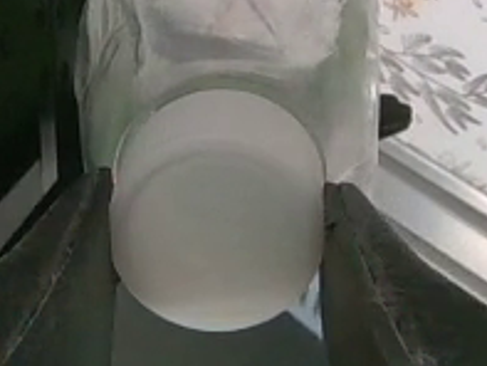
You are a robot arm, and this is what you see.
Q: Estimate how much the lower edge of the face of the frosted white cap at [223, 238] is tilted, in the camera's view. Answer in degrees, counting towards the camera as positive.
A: -25
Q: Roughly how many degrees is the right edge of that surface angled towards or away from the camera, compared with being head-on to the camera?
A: 3° towards
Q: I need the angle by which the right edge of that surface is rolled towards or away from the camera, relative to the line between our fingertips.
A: 2° towards
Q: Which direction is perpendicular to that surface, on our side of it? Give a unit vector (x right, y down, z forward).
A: x=-0.03, y=0.37, z=-0.93
